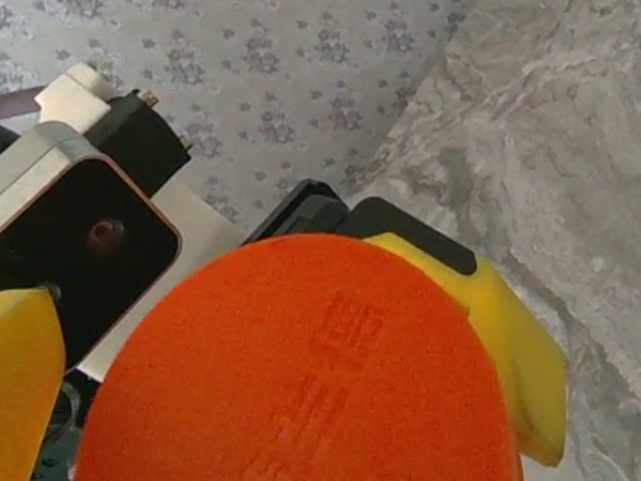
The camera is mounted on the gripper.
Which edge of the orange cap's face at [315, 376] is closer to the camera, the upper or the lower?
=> Lower
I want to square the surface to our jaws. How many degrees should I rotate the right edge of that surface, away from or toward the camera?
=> Turn it away from the camera by 1°
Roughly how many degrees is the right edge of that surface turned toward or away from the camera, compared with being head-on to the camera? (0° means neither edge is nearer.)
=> Toward by 6°
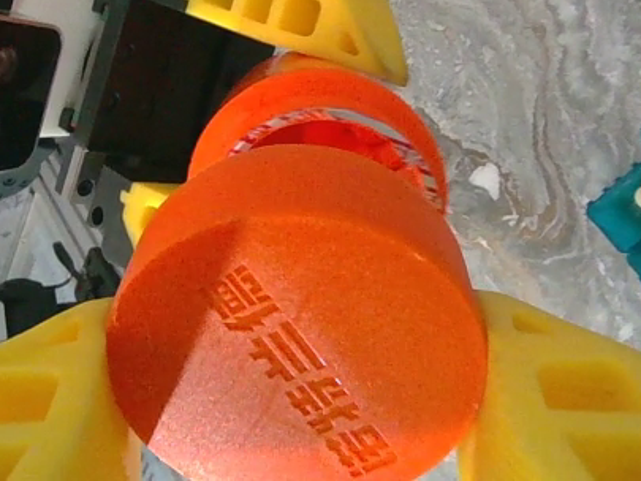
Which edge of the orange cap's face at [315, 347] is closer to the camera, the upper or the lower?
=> Upper
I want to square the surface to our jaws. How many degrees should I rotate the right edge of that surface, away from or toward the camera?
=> Turn it away from the camera by 4°
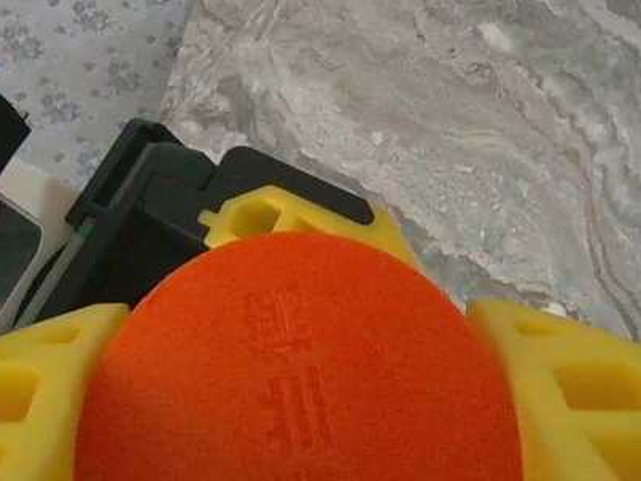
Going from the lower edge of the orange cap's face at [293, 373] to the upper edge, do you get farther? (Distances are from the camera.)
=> Yes
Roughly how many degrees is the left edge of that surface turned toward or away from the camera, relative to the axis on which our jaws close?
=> 0°
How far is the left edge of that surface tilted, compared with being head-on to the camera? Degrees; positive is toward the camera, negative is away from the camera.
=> 0
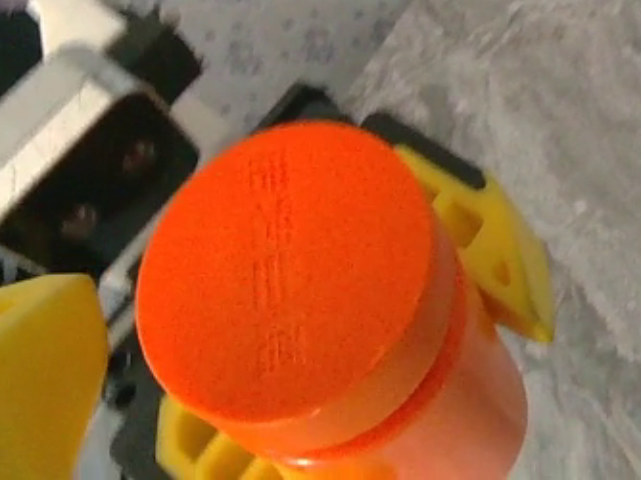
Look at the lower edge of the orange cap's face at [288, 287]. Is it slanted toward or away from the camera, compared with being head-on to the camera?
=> Toward
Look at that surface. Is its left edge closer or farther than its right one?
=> Farther
